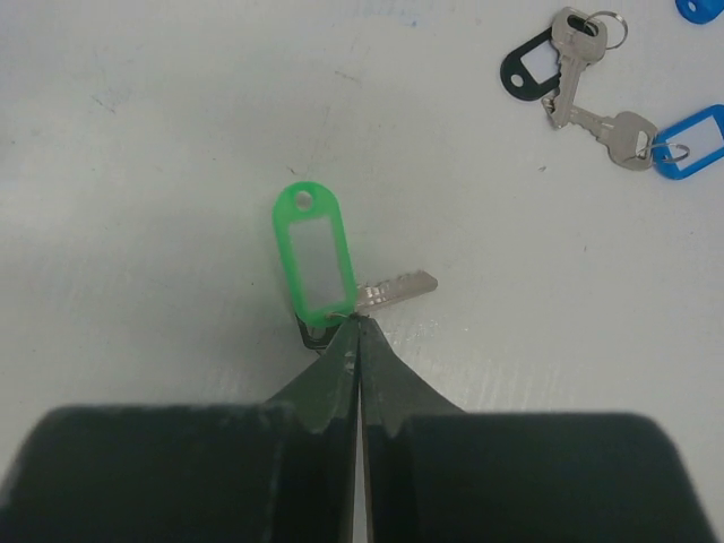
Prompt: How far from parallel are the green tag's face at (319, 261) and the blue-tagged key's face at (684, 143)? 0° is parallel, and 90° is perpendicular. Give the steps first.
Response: Normal (right, down, forward): [0.19, -0.16, -0.97]
Other normal: [0.16, -0.12, -0.98]
Result: 3°

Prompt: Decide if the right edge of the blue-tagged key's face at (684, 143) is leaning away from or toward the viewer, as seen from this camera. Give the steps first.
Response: Normal (right, down, forward): [0.16, -0.12, -0.98]
Result: Away from the viewer

